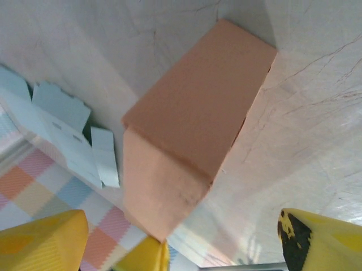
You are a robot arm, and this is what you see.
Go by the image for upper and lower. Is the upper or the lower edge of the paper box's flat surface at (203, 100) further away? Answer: The upper edge
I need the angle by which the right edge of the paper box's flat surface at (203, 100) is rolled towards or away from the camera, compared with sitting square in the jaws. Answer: Away from the camera by 11 degrees
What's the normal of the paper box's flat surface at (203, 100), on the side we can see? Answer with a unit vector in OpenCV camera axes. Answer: [0.18, -0.52, -0.84]
